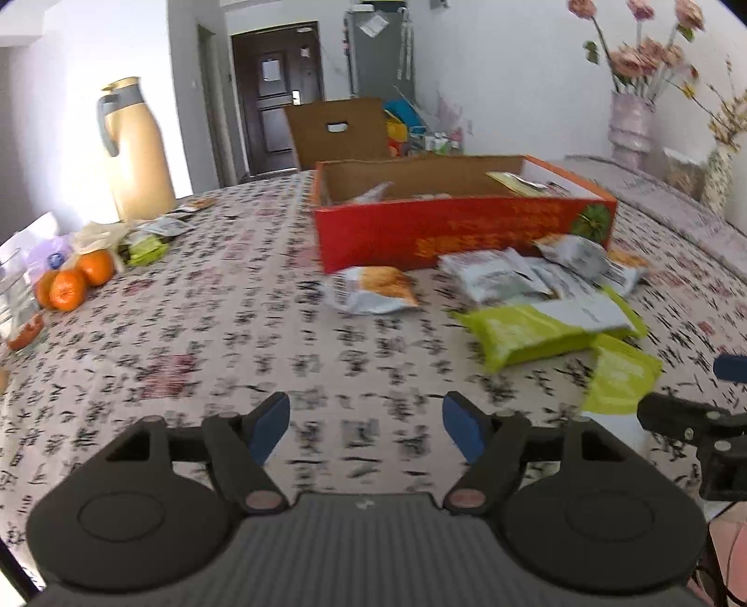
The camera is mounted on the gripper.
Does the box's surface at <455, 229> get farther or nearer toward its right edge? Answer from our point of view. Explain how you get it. Normal (right, down, forward): (0.12, 0.58, -0.81)
Result: Farther
